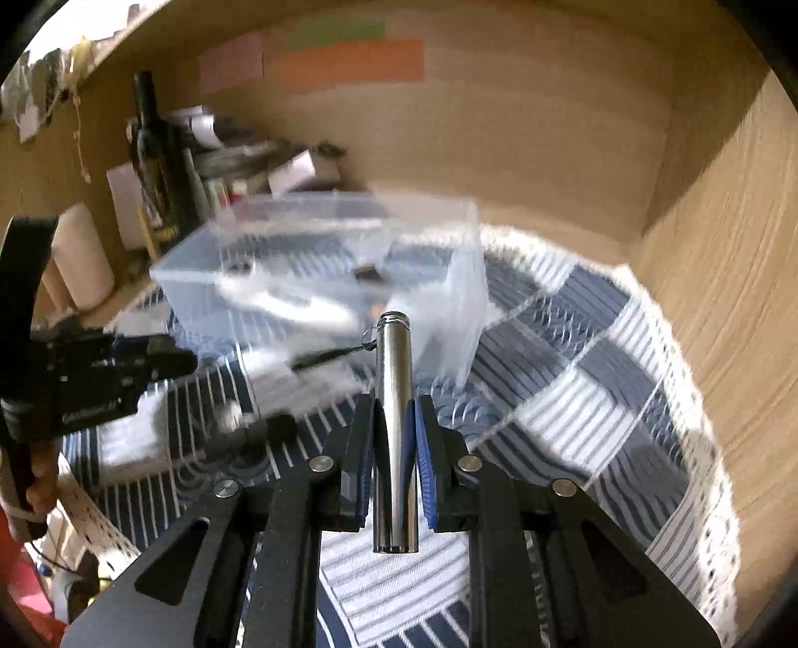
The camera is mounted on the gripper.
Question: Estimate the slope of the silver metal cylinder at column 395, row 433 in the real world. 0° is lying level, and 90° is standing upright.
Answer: 9 deg

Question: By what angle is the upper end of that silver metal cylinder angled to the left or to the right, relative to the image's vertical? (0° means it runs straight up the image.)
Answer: 0 deg

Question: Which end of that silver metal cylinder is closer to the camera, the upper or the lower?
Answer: the lower end

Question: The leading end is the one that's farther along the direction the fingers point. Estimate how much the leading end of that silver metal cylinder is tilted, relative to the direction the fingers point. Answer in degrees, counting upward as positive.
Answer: 38

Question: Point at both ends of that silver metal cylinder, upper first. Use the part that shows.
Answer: column 395, row 311 and column 394, row 553

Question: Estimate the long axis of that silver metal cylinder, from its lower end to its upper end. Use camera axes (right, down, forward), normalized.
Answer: x=-0.01, y=-0.78, z=0.62

